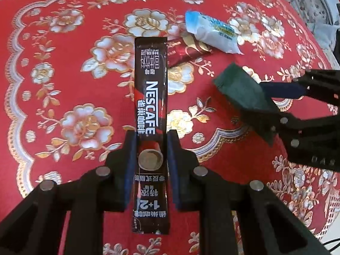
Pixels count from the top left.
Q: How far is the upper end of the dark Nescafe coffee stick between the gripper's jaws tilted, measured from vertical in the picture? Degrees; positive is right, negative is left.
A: 0
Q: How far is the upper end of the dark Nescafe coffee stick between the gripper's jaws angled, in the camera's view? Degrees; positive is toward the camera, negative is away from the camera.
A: -6
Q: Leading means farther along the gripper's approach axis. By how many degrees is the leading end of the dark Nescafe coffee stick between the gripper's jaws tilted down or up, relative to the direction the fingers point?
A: up by 55°
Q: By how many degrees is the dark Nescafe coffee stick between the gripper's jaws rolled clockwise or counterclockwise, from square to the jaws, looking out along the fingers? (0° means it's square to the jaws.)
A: counterclockwise by 1°
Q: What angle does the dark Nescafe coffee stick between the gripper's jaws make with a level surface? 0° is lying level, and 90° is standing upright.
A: 6°
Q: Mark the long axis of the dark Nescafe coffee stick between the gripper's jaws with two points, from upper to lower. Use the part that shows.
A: [150, 37] and [151, 234]
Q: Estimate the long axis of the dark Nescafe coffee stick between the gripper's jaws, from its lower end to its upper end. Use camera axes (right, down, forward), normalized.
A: [-0.03, -0.99, 0.12]
